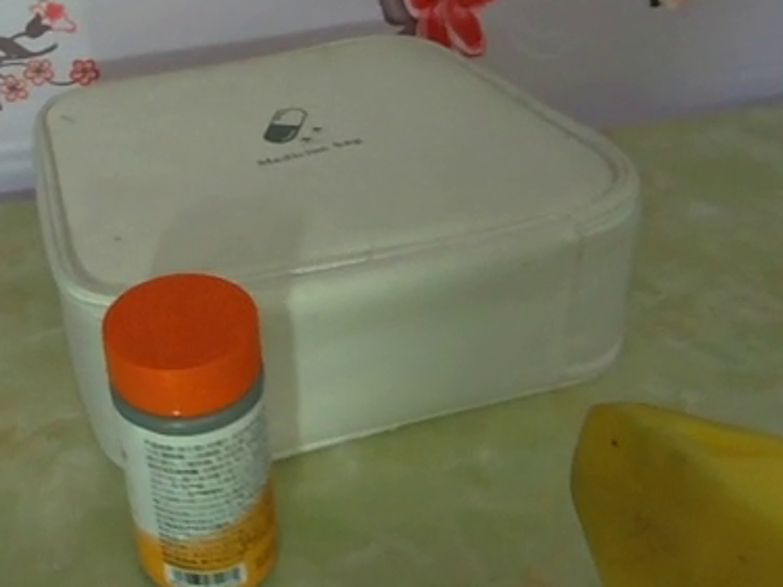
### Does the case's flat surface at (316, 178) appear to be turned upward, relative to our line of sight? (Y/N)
Y

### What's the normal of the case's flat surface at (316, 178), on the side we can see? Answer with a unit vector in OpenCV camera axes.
x=0.05, y=-0.78, z=-0.62

